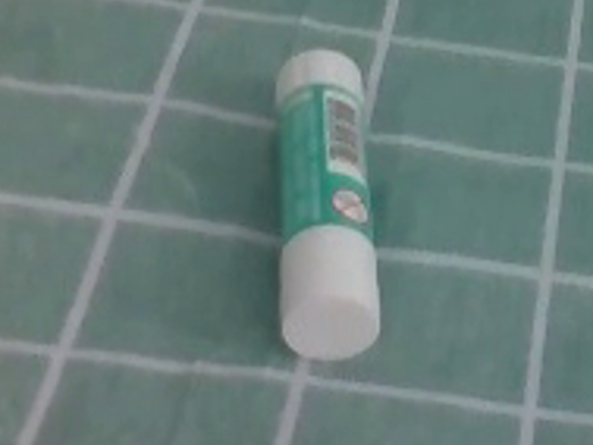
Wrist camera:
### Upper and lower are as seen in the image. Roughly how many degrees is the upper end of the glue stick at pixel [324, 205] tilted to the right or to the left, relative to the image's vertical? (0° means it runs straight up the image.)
To the left by 2°

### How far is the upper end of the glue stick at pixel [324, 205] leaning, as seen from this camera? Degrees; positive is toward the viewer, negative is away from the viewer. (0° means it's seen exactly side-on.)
-48

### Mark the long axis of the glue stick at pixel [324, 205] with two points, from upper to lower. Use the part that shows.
[319, 51] and [329, 359]

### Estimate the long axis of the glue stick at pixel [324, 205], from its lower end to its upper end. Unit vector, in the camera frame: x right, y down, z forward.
[-0.01, -0.68, 0.73]

